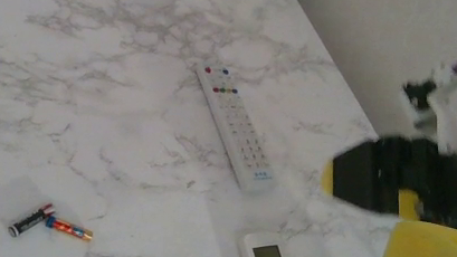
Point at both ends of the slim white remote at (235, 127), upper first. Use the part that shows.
(209, 63) and (262, 193)

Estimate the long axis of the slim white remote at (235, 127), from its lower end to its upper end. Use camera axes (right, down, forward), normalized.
(-0.34, -0.86, 0.39)

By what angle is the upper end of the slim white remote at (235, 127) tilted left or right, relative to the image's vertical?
left by 22°

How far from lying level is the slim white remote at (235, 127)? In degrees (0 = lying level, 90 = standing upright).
2°

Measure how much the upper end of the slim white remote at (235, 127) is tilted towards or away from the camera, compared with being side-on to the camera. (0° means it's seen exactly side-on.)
away by 24°

